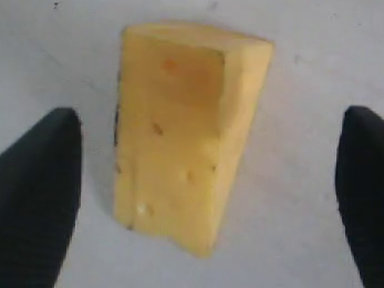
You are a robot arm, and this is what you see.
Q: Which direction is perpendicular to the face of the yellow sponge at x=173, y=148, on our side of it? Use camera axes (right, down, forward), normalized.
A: (-0.43, 0.55, -0.71)
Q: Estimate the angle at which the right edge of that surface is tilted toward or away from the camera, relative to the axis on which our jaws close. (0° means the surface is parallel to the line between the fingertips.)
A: 24 deg toward the camera
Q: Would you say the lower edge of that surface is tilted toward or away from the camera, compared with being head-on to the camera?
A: away from the camera
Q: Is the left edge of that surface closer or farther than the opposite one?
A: farther
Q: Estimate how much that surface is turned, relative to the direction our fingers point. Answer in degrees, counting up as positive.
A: -3
